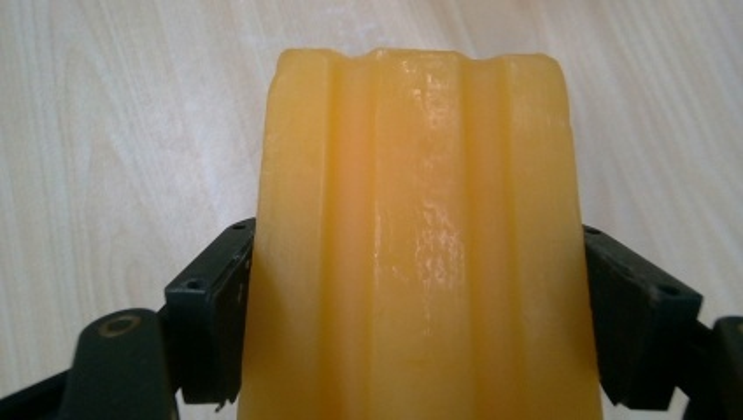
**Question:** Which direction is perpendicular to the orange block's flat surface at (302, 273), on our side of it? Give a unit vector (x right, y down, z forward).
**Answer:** (0.02, -0.20, -0.98)

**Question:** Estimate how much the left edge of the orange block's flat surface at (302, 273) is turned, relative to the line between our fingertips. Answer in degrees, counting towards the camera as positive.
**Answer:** 0

